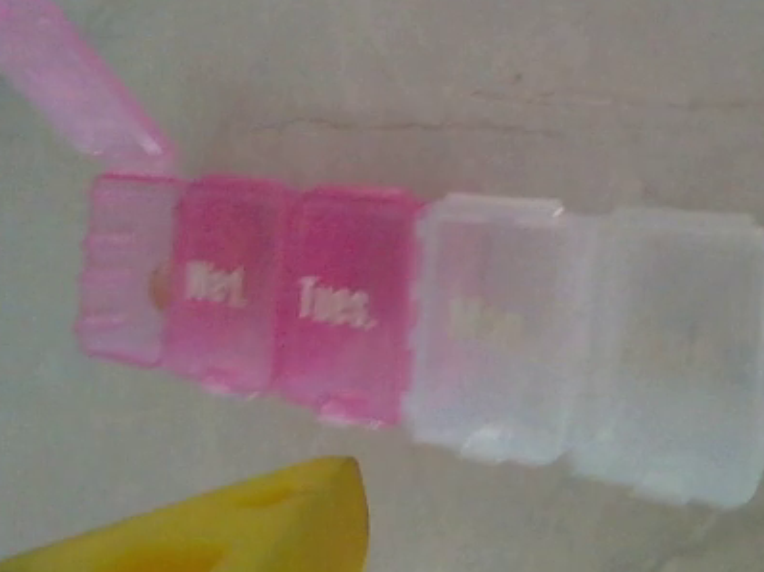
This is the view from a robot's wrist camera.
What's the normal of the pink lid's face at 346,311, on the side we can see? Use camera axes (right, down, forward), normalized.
[-0.60, 0.01, -0.80]
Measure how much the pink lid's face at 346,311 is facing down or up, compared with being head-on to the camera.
Down by 3 deg.
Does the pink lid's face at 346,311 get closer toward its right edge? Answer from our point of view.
Yes.
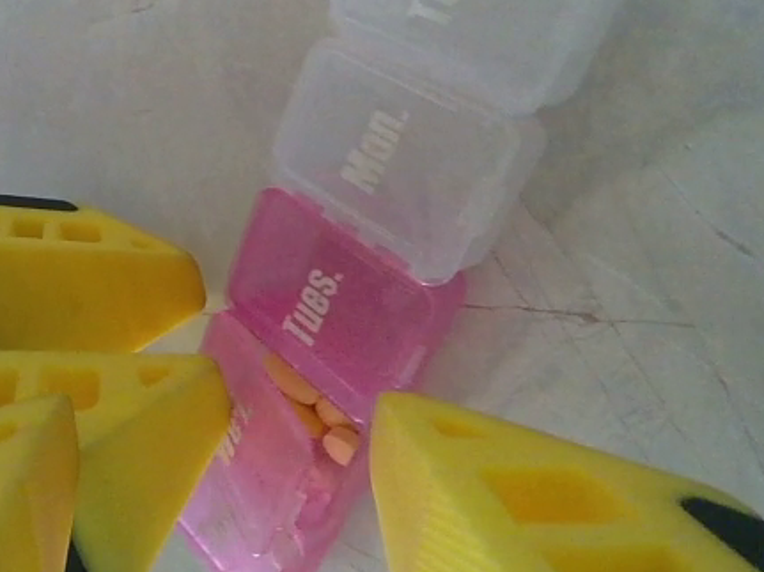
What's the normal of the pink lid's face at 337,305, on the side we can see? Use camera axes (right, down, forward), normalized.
[-0.53, 0.16, -0.83]
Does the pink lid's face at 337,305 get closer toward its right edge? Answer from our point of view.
Yes.
